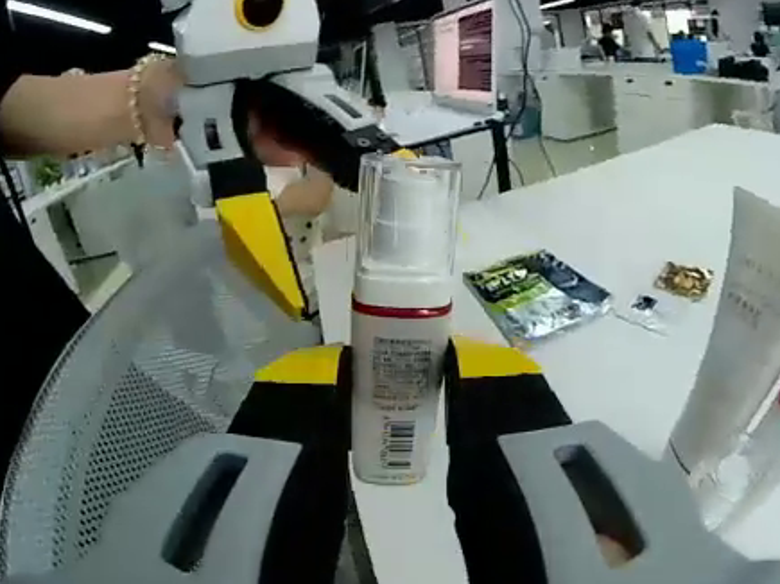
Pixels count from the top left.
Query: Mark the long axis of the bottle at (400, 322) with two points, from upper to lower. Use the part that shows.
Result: (412, 157) and (387, 484)
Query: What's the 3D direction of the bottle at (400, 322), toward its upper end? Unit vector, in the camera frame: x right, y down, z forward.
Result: [0.06, -0.93, -0.36]
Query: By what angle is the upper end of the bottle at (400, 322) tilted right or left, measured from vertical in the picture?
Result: 4° right
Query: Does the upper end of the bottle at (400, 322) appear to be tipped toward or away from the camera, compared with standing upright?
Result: away
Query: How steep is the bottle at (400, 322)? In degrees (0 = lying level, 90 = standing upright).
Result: 71°
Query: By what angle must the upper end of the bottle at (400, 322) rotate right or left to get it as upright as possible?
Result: turn it 17° left
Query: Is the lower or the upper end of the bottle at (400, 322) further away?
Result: lower
